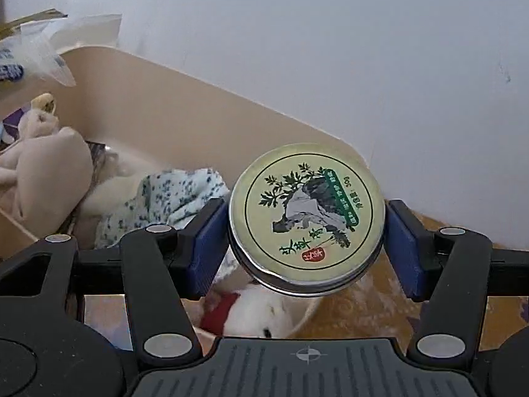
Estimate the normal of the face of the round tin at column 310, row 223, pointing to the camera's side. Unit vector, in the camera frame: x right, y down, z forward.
x=-0.09, y=-0.39, z=-0.92
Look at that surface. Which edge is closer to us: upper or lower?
the lower edge
